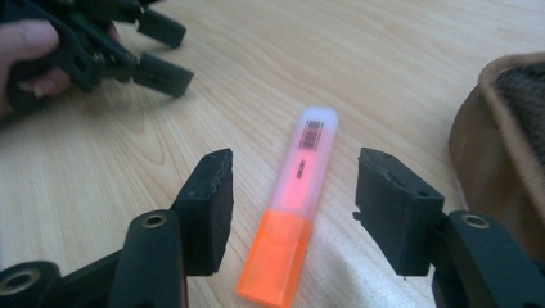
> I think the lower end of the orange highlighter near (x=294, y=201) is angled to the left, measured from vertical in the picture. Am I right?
Yes.
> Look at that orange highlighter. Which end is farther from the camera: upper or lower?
Upper.
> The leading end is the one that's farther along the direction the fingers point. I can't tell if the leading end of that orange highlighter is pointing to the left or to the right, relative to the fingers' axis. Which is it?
Right.
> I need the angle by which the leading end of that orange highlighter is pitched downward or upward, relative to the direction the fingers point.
39 degrees up.
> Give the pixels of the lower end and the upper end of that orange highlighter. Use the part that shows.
(x=264, y=305) and (x=322, y=106)
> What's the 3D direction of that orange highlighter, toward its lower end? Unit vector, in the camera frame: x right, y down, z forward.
x=-0.30, y=0.80, z=-0.53
